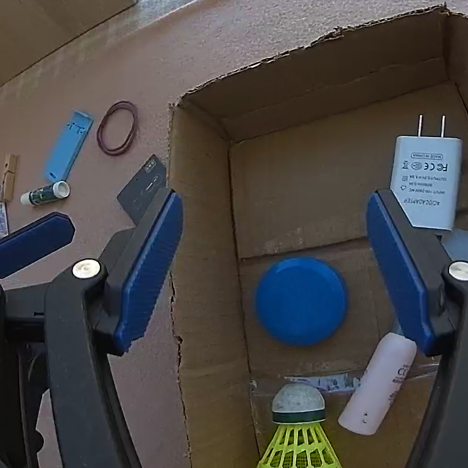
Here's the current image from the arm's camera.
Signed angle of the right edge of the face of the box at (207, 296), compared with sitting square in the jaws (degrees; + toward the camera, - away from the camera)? -62
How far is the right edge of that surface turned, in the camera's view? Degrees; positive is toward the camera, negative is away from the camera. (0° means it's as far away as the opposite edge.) -54
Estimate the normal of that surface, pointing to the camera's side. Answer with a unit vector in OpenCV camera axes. (0.84, -0.16, -0.52)
